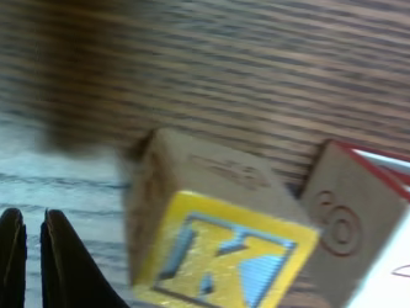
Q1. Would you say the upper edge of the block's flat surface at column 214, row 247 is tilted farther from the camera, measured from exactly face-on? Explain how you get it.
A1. Normal (right, down, forward): [0.21, 0.44, -0.87]
Result: No.

